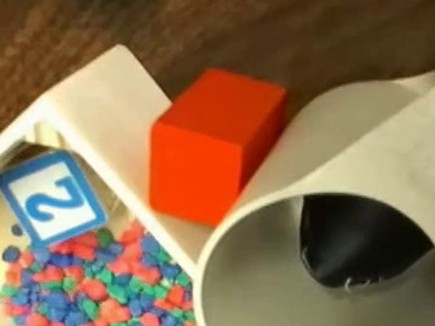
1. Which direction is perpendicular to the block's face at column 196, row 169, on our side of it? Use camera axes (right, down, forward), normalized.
x=-0.30, y=0.35, z=-0.89
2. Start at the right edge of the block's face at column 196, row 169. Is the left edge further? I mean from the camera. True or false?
True.
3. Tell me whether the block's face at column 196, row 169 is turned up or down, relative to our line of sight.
Down.
